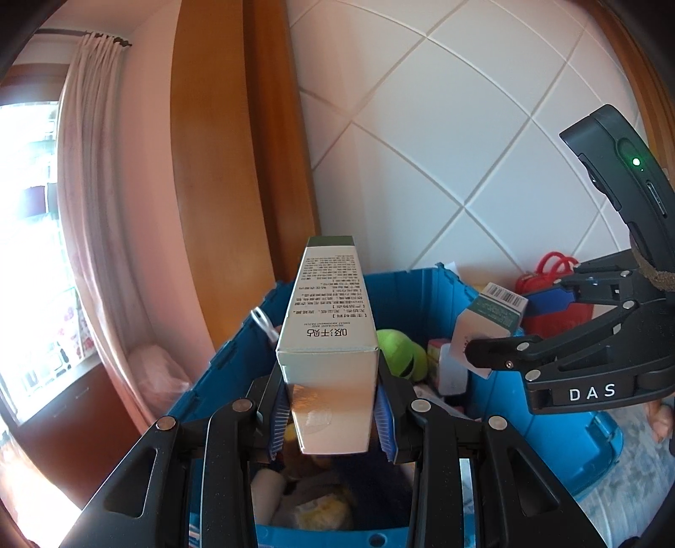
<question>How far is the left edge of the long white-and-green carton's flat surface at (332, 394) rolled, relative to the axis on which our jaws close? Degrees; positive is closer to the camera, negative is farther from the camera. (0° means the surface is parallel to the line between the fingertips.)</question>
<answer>-1</answer>
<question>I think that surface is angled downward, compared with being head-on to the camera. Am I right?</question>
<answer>yes</answer>
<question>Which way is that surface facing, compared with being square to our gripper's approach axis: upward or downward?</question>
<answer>downward</answer>
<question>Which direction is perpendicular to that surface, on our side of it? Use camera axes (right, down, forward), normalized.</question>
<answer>[0.01, 0.38, -0.93]</answer>
